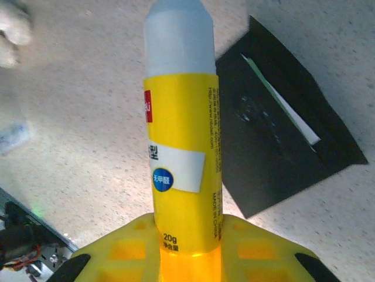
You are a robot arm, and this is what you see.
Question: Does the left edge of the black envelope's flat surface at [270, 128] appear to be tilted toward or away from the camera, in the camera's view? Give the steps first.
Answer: Normal (right, down, forward): (-0.47, 0.07, -0.88)
Result: Away from the camera

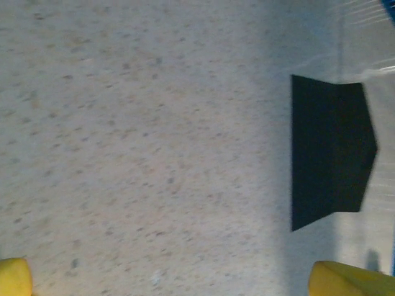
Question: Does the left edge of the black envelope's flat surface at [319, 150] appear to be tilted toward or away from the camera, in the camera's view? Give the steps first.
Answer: Normal (right, down, forward): (0.69, -0.02, -0.72)
Result: Toward the camera

